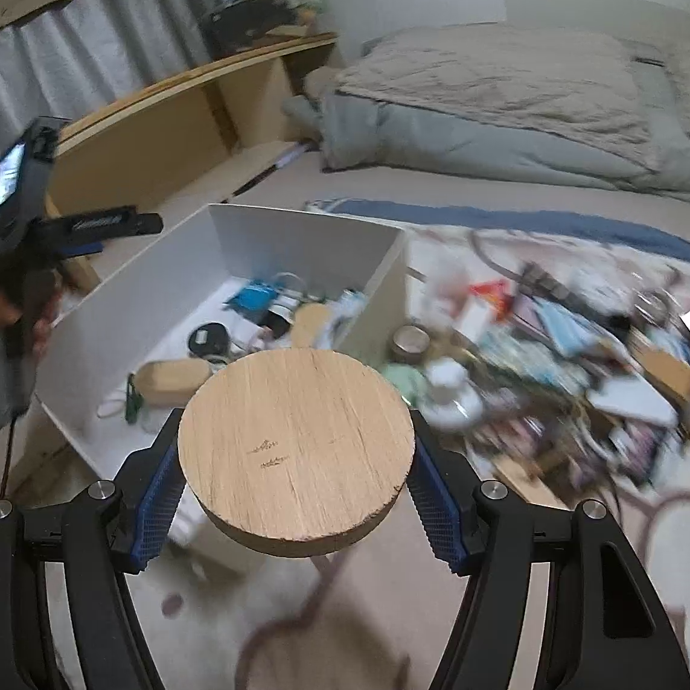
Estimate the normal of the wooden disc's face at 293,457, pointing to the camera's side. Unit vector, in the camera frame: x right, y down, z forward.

[0.07, -0.68, -0.73]

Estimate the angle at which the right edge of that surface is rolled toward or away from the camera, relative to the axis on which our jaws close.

1 degree toward the camera

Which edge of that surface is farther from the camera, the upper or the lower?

the upper edge

